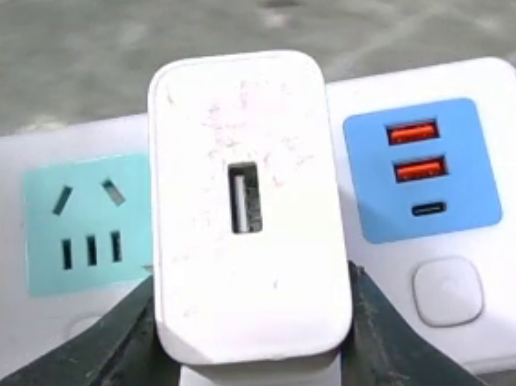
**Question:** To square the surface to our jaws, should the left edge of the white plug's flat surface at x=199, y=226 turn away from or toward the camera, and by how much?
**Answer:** turn it toward the camera by 1 degree

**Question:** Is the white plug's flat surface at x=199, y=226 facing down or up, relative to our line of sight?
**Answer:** up

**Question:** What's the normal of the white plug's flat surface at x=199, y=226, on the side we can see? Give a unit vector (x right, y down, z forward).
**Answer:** (-0.06, -0.33, -0.94)

